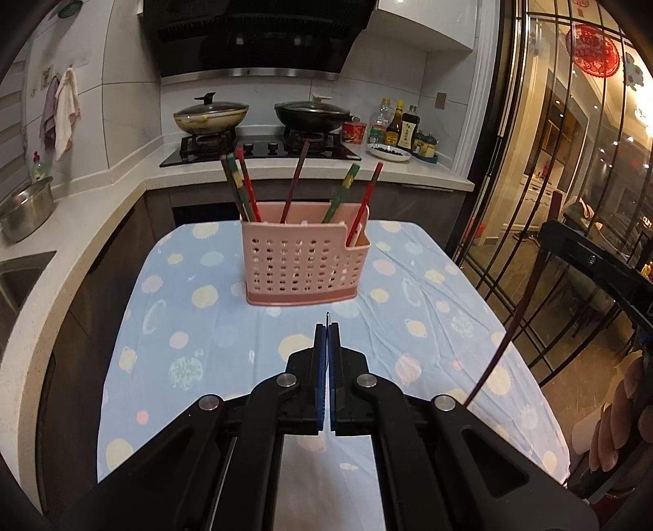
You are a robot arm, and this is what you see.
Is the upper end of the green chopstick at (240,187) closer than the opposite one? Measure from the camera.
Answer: yes
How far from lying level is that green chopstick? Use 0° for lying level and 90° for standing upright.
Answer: 71°
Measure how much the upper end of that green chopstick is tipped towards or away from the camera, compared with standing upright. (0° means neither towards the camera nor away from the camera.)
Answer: towards by 13°
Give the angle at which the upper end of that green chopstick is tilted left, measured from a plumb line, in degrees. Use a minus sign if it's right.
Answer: 15
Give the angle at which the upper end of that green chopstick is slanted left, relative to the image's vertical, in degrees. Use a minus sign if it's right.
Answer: 19
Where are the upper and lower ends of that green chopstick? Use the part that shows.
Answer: (229,153) and (253,221)
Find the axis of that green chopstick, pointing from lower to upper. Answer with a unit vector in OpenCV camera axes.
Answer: [-0.04, -0.56, -0.83]
